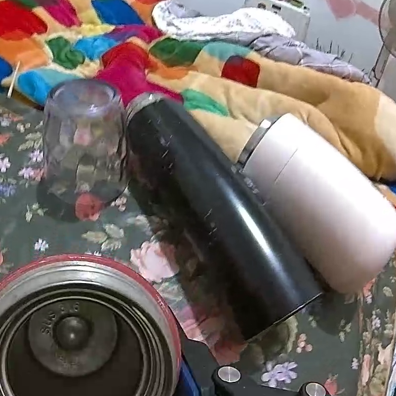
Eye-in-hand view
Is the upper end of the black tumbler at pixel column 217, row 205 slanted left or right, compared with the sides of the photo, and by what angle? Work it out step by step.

Ends: upper column 132, row 101; lower column 287, row 318
Result: 35 degrees left

